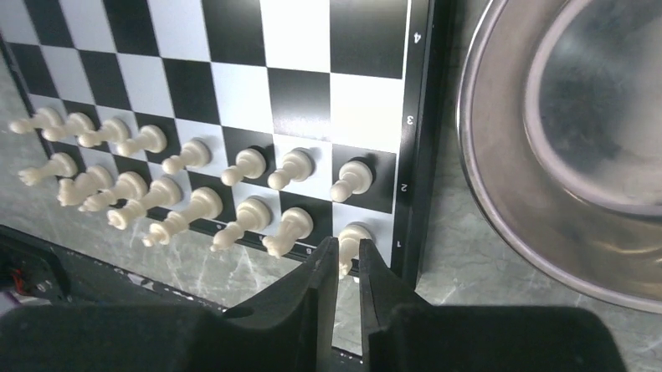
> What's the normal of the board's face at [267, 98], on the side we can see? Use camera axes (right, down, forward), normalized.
x=-0.43, y=0.42, z=-0.80
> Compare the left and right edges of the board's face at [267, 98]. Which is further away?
left
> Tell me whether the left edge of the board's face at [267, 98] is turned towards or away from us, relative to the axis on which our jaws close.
away
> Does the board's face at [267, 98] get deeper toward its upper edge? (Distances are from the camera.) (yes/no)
no
